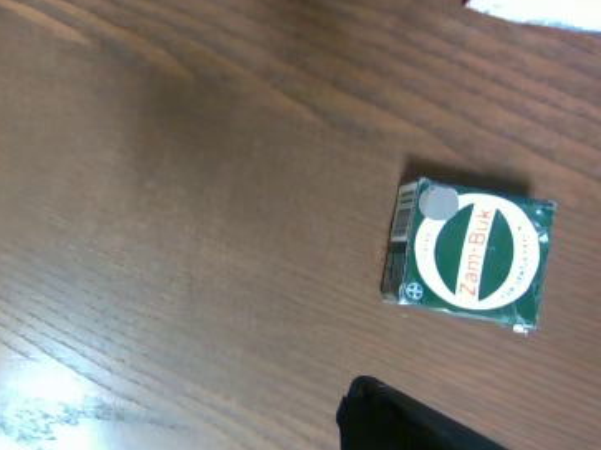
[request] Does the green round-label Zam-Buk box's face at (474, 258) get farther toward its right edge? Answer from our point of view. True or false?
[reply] true
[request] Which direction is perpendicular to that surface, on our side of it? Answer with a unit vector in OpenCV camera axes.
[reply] x=0.24, y=-0.03, z=-0.97
